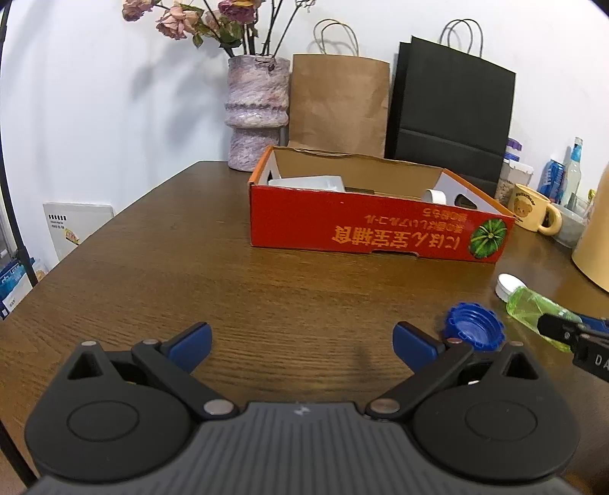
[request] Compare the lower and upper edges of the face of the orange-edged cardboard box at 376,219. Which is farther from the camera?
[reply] Lower.
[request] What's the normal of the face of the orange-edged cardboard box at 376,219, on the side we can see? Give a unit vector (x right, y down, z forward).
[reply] (0.02, 0.55, -0.83)
